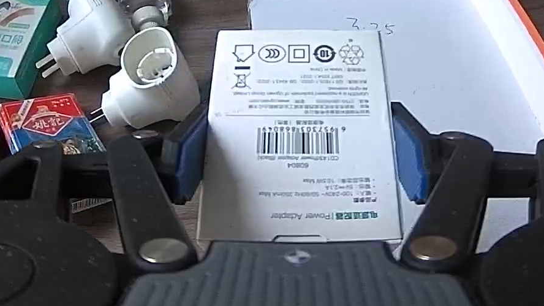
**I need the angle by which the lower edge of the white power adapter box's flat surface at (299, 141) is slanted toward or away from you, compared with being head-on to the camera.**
22° toward

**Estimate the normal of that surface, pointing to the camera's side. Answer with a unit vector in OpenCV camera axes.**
(-0.04, -0.35, -0.93)

